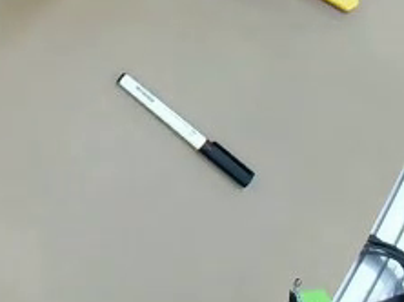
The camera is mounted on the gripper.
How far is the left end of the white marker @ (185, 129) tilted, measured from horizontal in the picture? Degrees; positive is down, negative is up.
-39
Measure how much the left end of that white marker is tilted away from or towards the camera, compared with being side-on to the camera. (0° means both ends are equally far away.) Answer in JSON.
{"direction": "none", "degrees": 0}
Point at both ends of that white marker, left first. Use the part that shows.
(120, 78) and (249, 181)
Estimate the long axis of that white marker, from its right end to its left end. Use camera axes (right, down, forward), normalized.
(-0.78, -0.62, -0.05)
